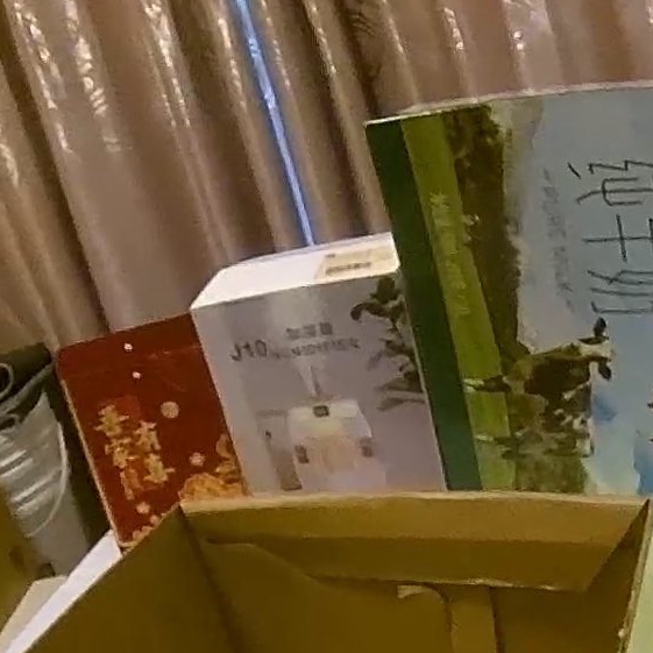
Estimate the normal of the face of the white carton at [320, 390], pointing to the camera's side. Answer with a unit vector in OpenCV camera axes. (-0.26, 0.30, -0.92)
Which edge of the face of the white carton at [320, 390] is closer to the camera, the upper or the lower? Upper
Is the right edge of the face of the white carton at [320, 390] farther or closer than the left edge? Closer
